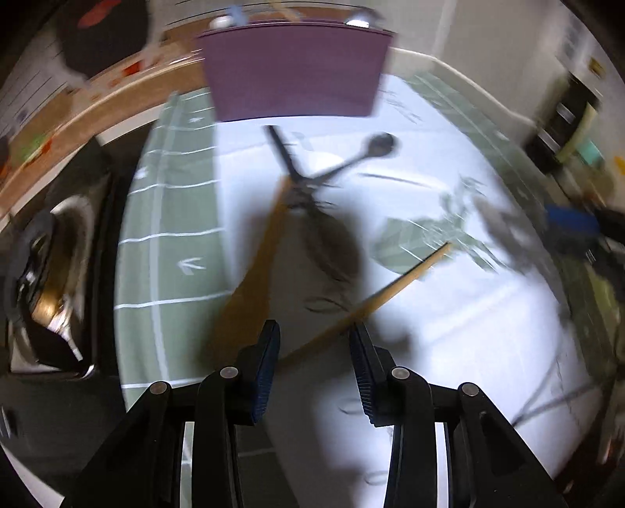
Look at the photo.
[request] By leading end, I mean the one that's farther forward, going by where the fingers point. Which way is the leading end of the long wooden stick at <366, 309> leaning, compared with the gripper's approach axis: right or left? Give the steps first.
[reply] Ends: right <450, 242>; left <276, 368>
Axis, left to right (right, down, forward): (0.83, -0.47, 0.30)
Fingers: (-0.01, -0.23, 0.97)
Result: Right
